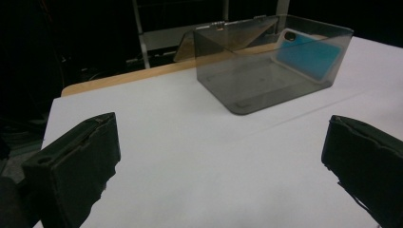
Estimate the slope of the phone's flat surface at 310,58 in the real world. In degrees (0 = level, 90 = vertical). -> 90°.
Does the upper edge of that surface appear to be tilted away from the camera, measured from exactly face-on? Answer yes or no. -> No.
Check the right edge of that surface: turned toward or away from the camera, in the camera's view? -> Away.
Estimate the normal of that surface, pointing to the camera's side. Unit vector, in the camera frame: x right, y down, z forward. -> (0.42, 0.53, -0.74)
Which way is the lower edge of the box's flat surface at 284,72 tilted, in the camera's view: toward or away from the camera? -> Away.
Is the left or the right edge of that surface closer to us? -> Left.
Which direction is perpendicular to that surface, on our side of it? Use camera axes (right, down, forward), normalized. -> (0.41, 0.53, -0.74)
